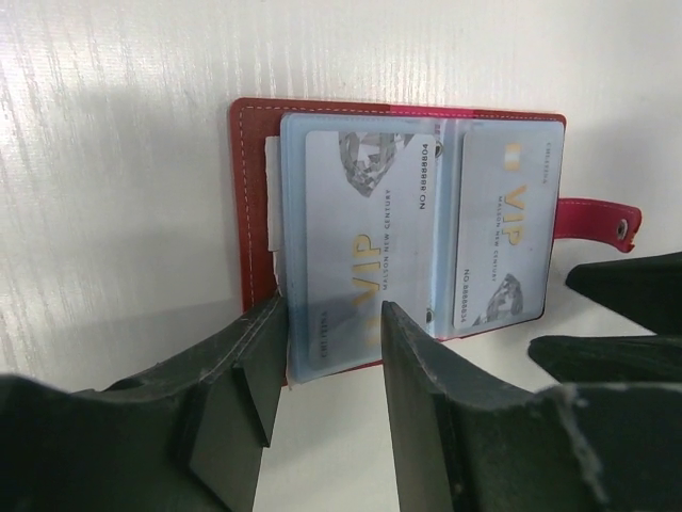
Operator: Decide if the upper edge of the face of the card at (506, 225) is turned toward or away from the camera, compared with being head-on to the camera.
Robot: Toward the camera.
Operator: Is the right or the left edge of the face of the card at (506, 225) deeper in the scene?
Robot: The right edge.
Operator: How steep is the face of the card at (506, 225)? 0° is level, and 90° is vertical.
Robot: 1 degree.
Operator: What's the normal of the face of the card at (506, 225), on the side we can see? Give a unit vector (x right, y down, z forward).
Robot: x=0.43, y=0.22, z=-0.88
